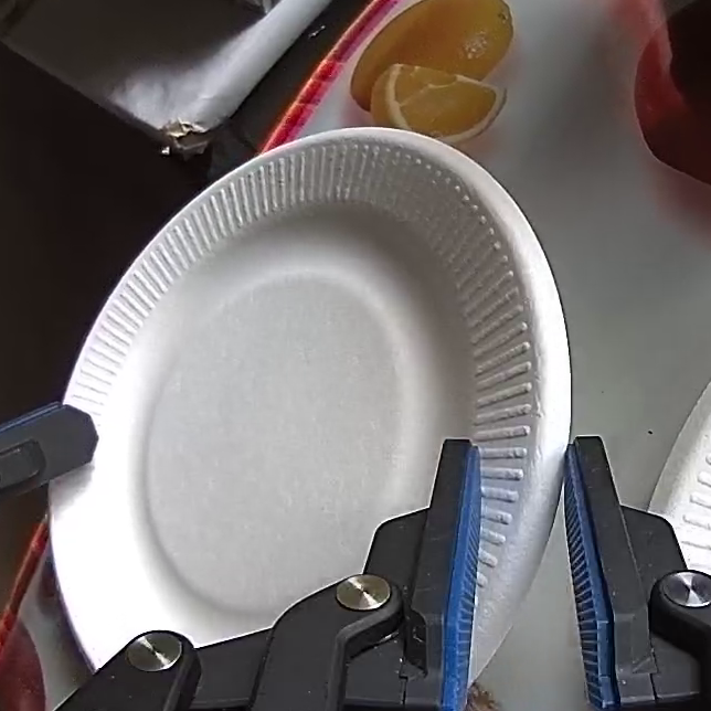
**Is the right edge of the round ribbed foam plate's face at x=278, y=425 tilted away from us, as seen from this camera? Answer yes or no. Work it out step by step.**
Normal (right, down, forward): [-0.58, -0.32, -0.75]
Result: no

